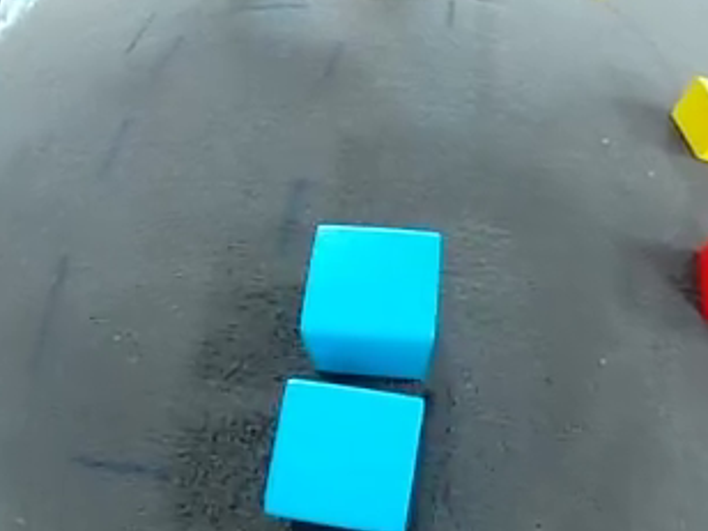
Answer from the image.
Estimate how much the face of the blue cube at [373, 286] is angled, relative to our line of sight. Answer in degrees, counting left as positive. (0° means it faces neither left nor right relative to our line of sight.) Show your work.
Normal (right, down, forward): (-0.05, -0.52, -0.85)
Result: 1

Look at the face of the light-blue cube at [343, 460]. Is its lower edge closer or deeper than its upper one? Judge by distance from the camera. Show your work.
Normal (right, down, forward): (-0.04, -0.52, -0.85)
Result: Closer

